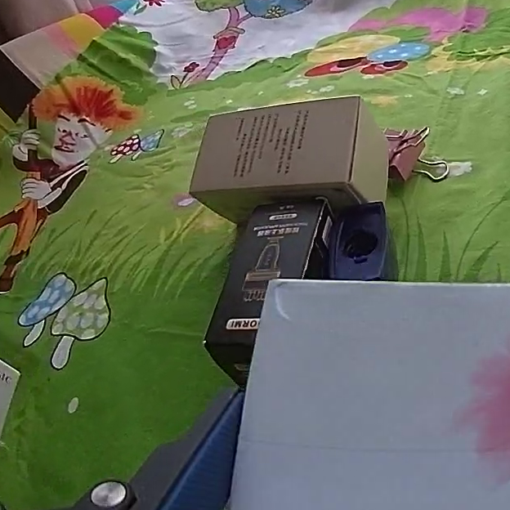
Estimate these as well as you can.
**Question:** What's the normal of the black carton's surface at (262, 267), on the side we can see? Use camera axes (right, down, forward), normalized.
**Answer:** [-0.39, -0.66, -0.64]

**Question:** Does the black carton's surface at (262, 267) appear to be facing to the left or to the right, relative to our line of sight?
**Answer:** left

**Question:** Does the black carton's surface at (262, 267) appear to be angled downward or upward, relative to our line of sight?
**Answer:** up

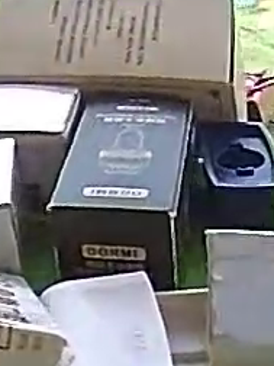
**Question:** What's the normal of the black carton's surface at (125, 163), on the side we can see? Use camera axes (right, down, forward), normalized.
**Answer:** [-0.07, -0.86, -0.51]

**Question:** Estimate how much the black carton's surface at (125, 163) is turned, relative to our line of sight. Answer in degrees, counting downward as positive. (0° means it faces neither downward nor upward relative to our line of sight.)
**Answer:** -60

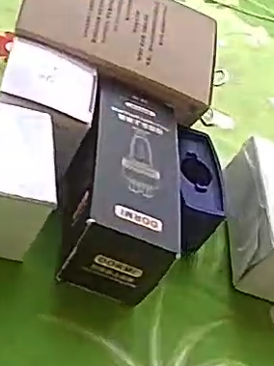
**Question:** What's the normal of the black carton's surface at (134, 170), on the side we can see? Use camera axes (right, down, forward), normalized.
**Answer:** [0.42, -0.62, -0.66]

